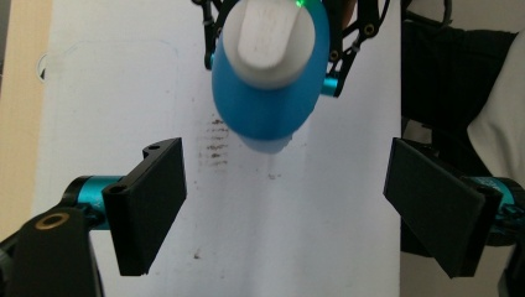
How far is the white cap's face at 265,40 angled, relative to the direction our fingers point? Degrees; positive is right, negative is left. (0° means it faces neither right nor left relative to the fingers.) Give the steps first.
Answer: Normal (right, down, forward): (-0.11, 0.04, -0.99)
Fingers: (0.00, -0.30, 0.95)
Result: -7
